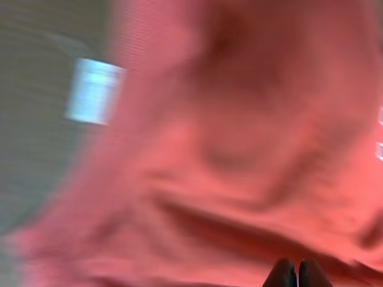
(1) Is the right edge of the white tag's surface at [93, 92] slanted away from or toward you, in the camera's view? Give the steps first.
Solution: Normal (right, down, forward): [-0.10, 0.18, -0.98]
Result: Toward.
